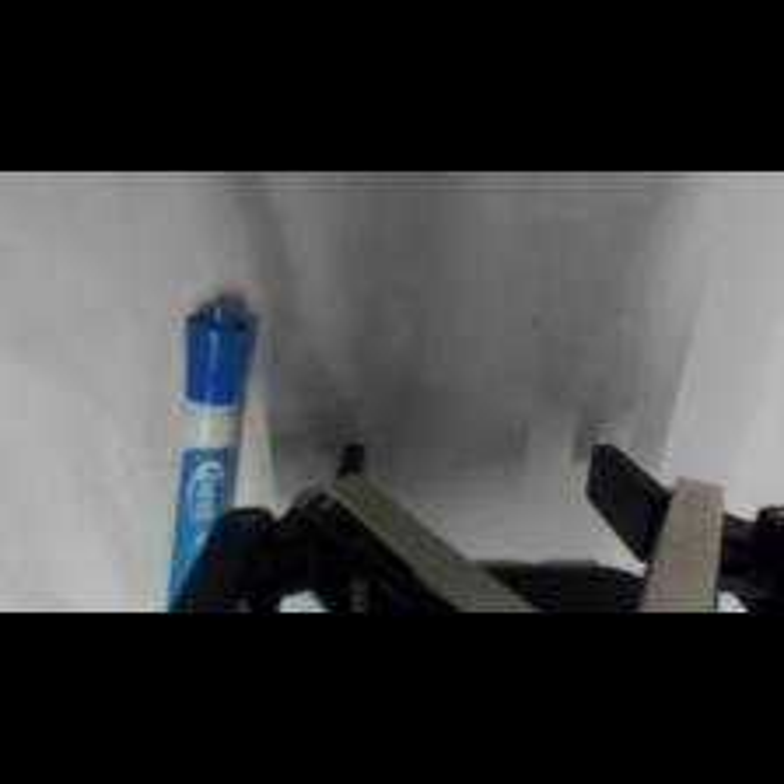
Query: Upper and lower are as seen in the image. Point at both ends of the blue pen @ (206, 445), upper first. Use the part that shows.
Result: (225, 306) and (186, 599)
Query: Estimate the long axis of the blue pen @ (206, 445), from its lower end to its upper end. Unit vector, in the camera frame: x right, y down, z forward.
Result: x=0.22, y=-0.95, z=-0.22
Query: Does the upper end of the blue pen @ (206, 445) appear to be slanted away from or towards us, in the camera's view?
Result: towards
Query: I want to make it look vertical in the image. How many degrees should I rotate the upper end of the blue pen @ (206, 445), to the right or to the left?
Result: turn it 8° left
